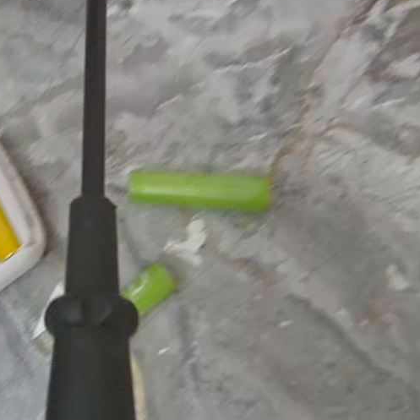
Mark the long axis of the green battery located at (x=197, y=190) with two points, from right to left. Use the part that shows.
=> (x=269, y=194) and (x=128, y=186)
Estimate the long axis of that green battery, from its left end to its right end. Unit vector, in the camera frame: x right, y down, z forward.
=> x=1.00, y=0.07, z=-0.06
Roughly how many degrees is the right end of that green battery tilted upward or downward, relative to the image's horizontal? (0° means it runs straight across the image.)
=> 3° down
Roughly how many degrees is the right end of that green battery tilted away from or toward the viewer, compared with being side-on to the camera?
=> 5° toward
